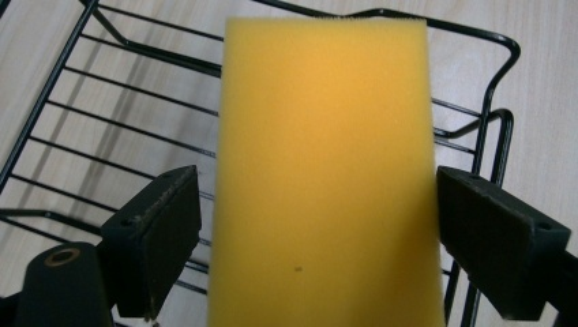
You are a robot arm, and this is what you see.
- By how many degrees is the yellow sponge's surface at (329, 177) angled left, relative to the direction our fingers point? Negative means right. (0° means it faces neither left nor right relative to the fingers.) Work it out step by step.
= Normal (right, down, forward): (0.00, -0.16, -0.99)
Fingers: (0.00, -0.30, 0.95)
Result: 0
